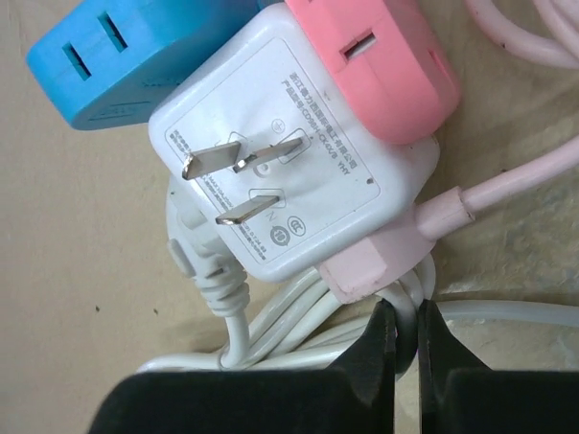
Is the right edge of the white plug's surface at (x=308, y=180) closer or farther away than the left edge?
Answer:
closer
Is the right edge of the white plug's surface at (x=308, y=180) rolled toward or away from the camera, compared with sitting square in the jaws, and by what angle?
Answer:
toward by 7 degrees
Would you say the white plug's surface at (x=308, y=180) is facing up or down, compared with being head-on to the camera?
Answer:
down
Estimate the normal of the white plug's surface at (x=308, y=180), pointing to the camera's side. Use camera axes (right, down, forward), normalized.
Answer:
[-0.39, 0.29, -0.88]
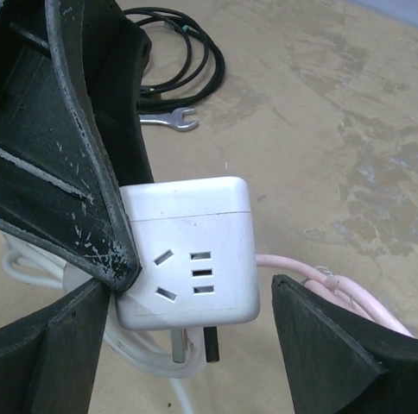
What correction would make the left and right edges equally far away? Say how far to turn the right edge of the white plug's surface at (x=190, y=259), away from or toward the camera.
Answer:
turn it toward the camera by 1 degree
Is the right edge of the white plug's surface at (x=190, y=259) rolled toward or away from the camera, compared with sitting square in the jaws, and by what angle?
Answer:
away by 1 degree
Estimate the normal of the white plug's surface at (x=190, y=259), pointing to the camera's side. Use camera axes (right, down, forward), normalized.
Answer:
[0.06, -0.07, -1.00]
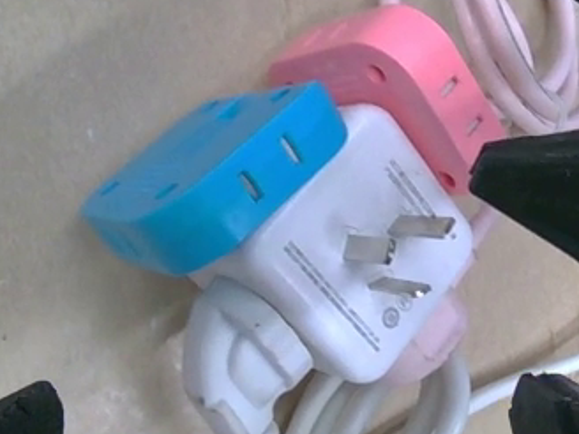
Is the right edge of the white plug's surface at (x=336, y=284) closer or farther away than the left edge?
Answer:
farther away
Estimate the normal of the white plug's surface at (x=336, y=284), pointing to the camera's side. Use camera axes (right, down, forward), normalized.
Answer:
[0.49, 0.03, -0.87]
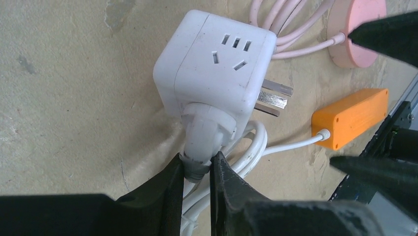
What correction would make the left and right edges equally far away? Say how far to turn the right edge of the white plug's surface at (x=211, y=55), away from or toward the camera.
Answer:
0 degrees
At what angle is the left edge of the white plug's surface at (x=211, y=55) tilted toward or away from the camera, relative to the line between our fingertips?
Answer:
away by 1 degree
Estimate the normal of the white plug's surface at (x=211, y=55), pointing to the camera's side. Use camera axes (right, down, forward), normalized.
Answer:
[-0.01, -0.36, -0.93]
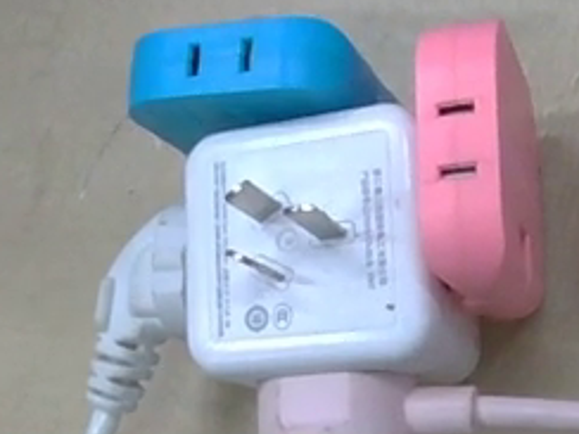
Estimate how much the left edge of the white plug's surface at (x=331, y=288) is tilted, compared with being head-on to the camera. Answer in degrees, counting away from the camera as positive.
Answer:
18
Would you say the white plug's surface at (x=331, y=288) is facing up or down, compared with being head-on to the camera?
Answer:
up
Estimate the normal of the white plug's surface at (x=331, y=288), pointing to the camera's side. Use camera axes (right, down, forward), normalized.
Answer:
[-0.35, -0.25, -0.90]
